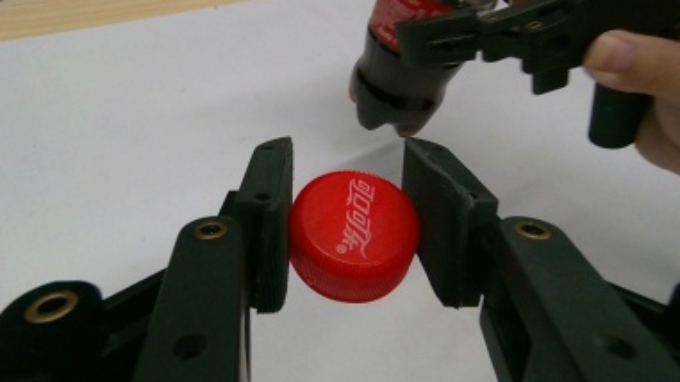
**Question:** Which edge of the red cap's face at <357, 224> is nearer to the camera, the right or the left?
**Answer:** the left edge

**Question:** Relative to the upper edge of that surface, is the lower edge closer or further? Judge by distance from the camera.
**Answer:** closer

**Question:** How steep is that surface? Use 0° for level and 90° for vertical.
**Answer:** 5°

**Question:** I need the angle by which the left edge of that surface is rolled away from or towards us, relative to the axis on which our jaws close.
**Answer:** 8° towards us

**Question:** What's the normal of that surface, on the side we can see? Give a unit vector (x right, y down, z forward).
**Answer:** (0.18, -0.62, -0.77)

